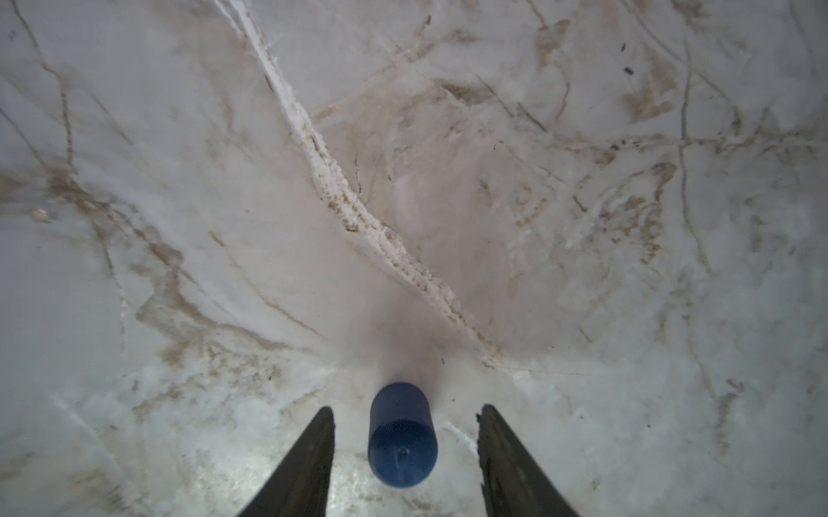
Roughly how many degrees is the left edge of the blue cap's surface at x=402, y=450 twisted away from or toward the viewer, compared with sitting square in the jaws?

toward by 3°

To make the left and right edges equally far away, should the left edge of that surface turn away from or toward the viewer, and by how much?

turn it away from the viewer by 4°

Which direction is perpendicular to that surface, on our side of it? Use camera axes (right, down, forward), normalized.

(0.09, -0.01, -1.00)

